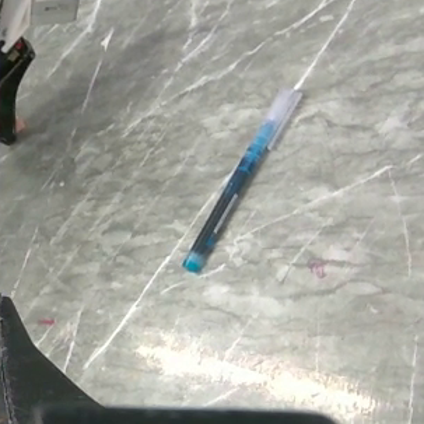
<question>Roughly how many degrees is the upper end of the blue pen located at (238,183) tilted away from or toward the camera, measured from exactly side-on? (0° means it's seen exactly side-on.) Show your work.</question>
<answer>Ends: upper (293,88); lower (188,270)
Axis, lower to upper (right, down, forward): [0.46, -0.85, 0.26]
Result: Away by 19°.</answer>
